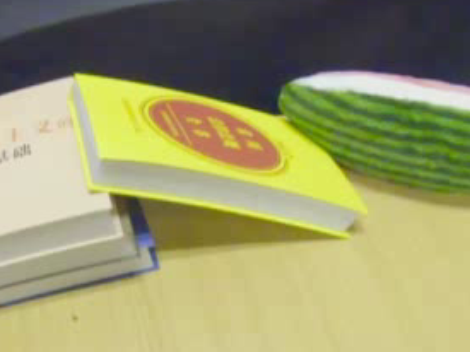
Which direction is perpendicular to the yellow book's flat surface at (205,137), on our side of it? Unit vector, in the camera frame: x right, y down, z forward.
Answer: (0.42, -0.76, -0.49)
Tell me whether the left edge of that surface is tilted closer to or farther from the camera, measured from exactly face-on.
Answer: closer
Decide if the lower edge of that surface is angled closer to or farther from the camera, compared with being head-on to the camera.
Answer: closer
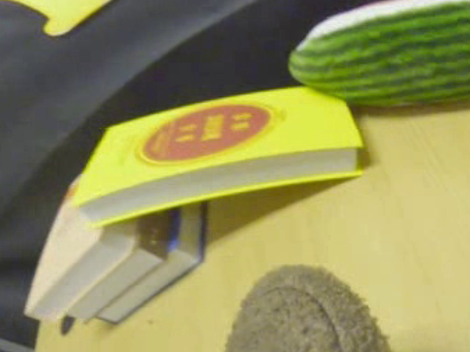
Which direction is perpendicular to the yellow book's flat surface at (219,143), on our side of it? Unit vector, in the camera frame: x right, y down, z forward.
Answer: (-0.20, -0.79, -0.58)
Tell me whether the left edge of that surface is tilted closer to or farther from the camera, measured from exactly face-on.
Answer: farther
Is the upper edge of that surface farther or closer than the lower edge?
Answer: farther
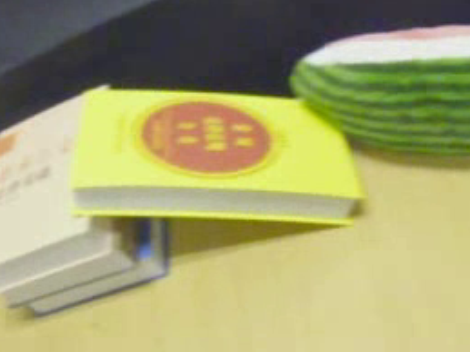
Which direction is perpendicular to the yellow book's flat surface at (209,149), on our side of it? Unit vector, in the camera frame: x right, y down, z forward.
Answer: (0.14, -0.74, -0.66)
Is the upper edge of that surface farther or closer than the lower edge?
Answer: farther
